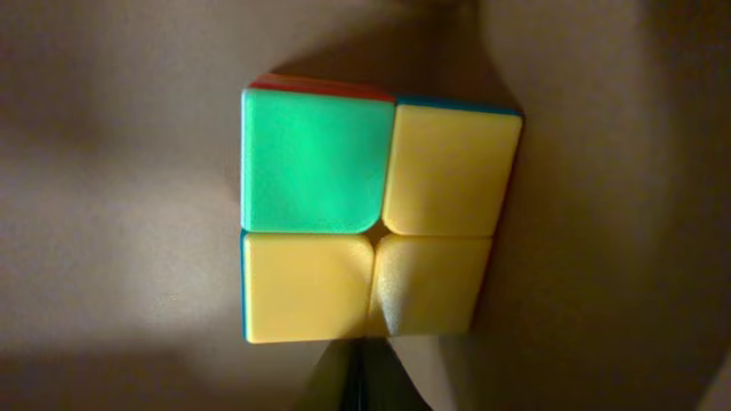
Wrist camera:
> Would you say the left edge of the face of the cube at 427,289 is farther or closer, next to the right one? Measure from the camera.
closer
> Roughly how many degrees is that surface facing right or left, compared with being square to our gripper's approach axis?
right by 14°
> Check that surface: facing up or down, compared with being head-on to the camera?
down
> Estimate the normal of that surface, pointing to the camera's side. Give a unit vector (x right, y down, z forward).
(0.25, 0.31, -0.92)
